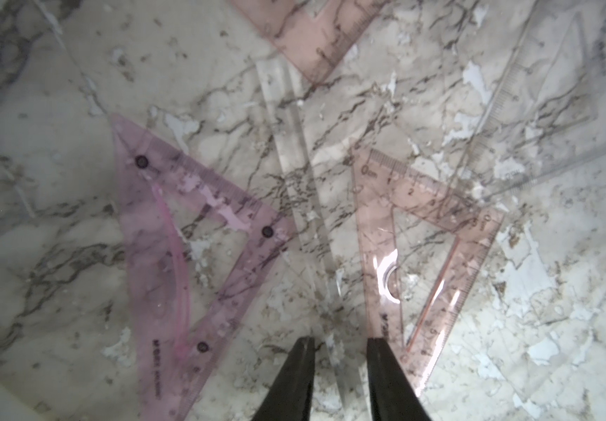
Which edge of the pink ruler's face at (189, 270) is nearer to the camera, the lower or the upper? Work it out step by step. Normal (right, down, forward): (-0.04, 0.14, -0.99)
Result: the upper edge
